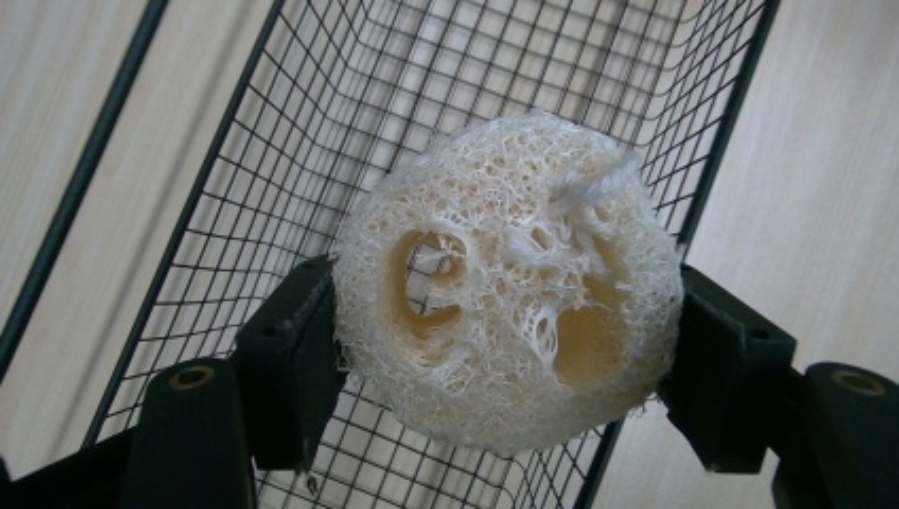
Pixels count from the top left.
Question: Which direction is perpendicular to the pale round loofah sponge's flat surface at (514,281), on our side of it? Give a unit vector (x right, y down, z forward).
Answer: [-0.04, 0.06, -1.00]

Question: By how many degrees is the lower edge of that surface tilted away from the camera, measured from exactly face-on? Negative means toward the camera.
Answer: 7

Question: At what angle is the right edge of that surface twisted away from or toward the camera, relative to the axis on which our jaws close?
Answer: 3 deg toward the camera

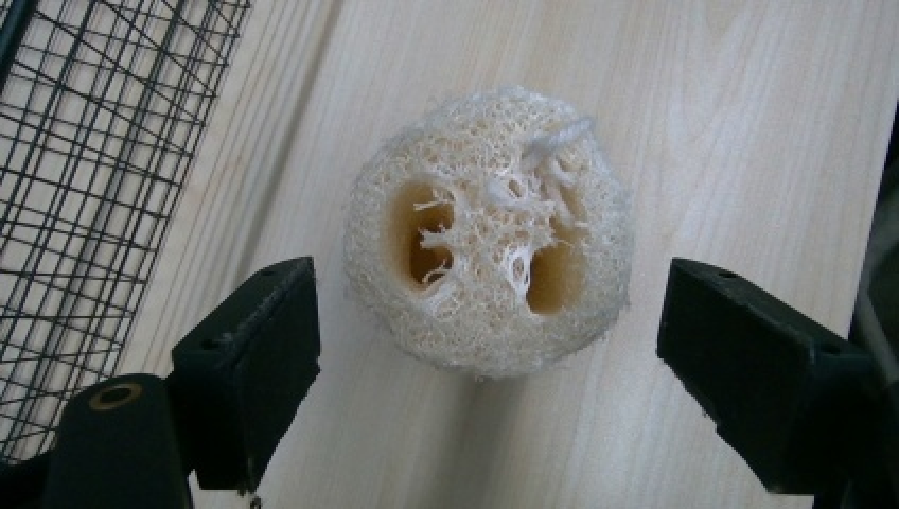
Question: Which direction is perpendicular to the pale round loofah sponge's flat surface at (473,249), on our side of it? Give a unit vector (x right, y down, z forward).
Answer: [-0.16, 0.09, -0.98]

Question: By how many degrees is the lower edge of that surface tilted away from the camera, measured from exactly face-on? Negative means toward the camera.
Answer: 5

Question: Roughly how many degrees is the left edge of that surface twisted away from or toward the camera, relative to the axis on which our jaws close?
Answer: 9 deg away from the camera

